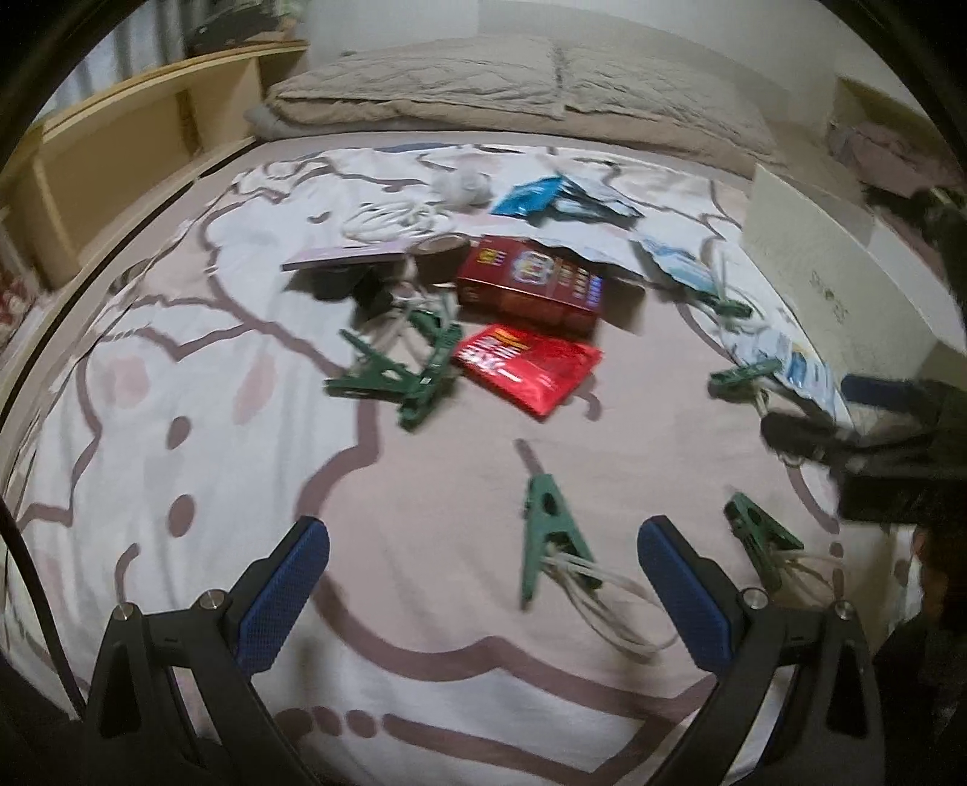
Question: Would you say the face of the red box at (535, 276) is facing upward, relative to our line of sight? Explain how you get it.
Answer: Normal (right, down, forward): x=0.04, y=-0.55, z=-0.83
Result: yep

